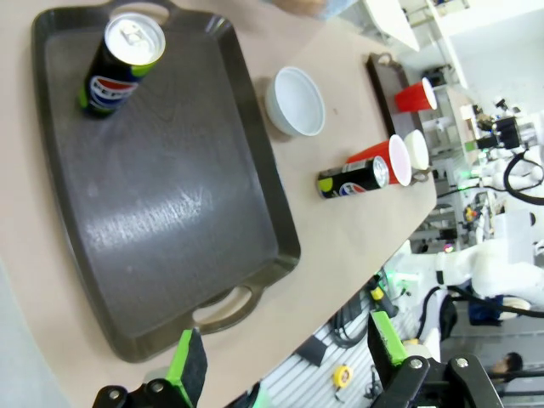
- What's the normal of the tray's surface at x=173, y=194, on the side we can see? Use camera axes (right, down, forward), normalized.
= (0.70, -0.13, -0.71)
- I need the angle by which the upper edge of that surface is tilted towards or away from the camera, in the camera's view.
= 10° away
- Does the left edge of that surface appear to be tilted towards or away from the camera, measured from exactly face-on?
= Towards
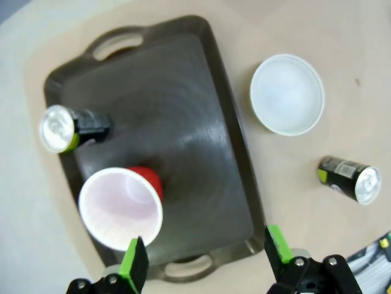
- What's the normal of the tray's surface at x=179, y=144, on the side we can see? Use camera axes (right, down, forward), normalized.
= (0.00, 0.10, -0.99)
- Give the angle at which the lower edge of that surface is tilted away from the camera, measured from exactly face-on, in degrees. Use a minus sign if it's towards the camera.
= 5
